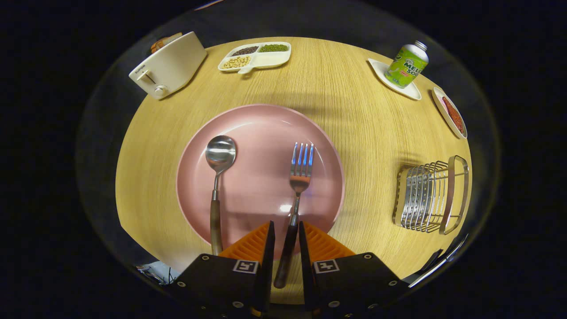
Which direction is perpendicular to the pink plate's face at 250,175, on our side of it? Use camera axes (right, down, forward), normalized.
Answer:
x=-0.04, y=-0.19, z=-0.98
